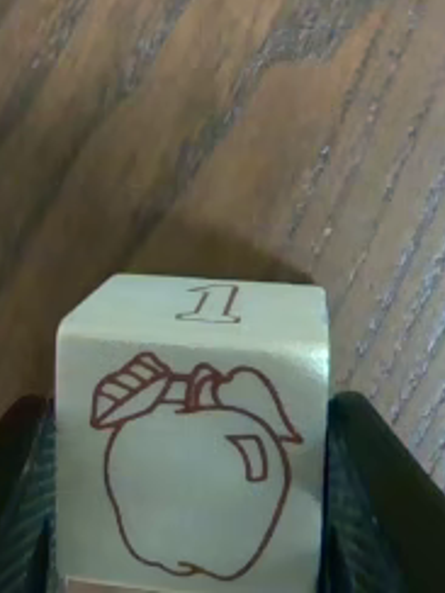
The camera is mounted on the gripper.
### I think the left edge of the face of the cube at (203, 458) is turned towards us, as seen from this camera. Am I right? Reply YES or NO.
NO

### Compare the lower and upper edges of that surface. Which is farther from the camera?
The lower edge

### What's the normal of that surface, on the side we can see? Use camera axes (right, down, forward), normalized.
(-0.12, 0.20, -0.97)

